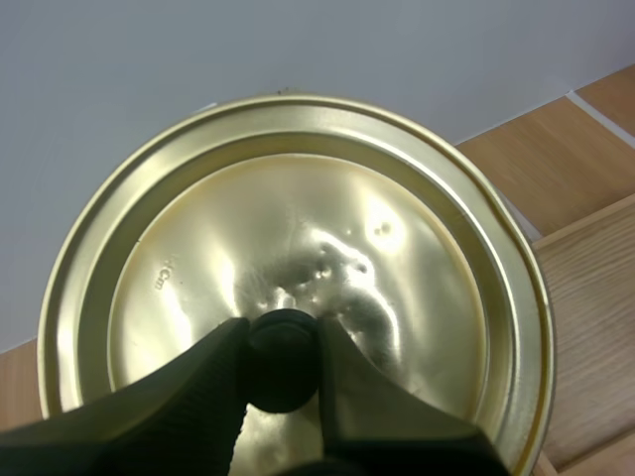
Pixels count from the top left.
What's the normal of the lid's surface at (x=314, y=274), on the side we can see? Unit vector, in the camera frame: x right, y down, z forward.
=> [-0.07, -0.06, -1.00]
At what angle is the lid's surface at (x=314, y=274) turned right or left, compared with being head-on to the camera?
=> 5 deg left
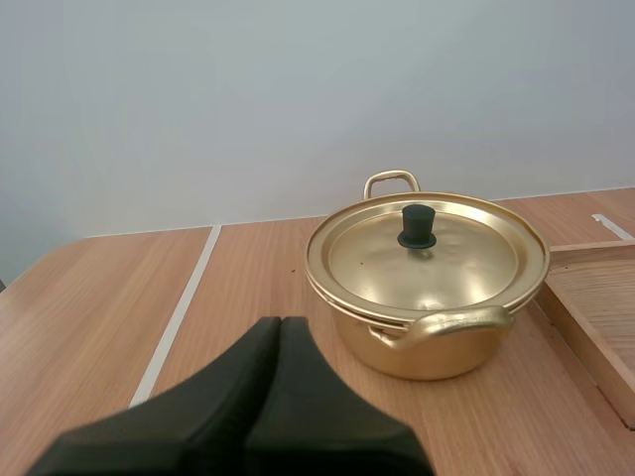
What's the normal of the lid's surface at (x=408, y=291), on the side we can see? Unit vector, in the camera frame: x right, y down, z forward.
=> [-0.12, -0.86, -0.49]
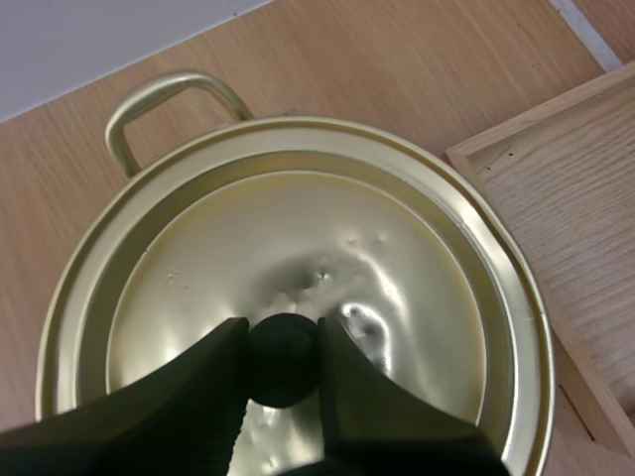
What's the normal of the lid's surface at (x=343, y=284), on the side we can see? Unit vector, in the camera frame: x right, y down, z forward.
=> [-0.08, -0.17, -0.98]
